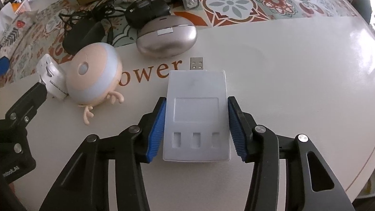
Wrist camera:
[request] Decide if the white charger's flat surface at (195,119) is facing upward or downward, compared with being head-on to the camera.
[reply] up
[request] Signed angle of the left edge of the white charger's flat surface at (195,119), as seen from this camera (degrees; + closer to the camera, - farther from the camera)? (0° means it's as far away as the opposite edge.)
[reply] -2
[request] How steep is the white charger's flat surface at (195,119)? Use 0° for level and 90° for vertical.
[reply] 2°
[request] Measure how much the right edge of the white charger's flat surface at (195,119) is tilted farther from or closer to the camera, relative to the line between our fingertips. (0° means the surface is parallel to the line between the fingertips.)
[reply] 2° closer
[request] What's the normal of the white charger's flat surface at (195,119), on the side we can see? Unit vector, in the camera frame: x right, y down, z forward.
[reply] x=-0.09, y=-0.29, z=-0.95
